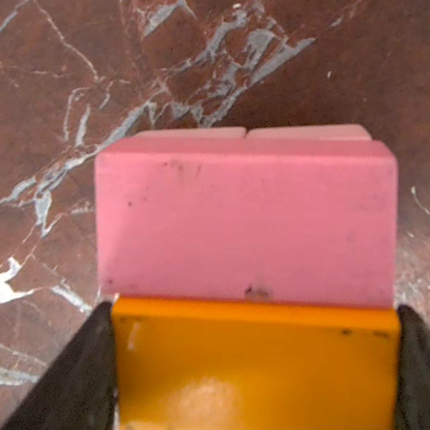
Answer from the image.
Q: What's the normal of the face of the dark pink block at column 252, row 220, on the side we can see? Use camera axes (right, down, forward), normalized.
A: (-0.17, 0.36, -0.92)
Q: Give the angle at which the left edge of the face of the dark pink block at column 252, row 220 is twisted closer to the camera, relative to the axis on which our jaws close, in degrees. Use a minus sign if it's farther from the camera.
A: -6
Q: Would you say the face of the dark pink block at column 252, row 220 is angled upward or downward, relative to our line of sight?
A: Down
